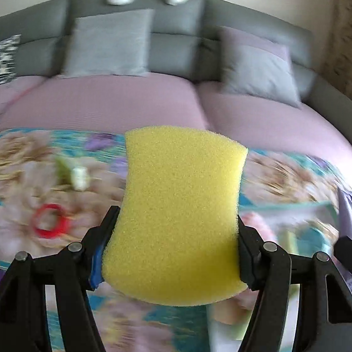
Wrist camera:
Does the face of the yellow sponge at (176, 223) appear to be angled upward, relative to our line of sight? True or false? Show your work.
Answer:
Normal (right, down, forward): (0.09, -0.40, -0.91)
Result: true
